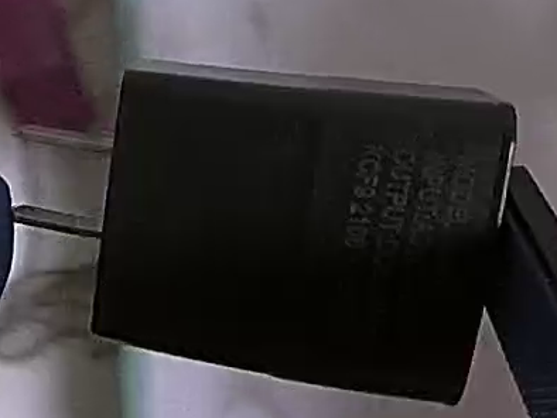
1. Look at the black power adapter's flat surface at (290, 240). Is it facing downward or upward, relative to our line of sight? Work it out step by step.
Normal (right, down, forward): [-0.09, 0.19, -0.98]
Result: Downward.
